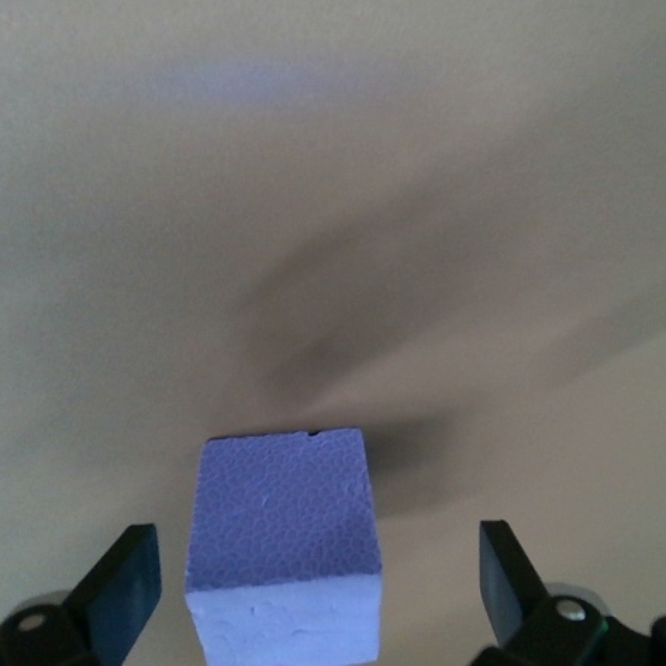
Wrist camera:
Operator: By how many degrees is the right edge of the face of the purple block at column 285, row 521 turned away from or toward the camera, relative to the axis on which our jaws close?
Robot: away by 1 degree
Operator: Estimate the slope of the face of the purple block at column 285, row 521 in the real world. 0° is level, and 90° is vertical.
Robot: 89 degrees
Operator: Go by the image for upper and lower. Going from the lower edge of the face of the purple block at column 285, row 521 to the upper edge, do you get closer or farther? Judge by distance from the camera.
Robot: farther
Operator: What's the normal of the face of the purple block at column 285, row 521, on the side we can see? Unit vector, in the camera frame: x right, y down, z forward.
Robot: [-0.01, -0.83, -0.56]
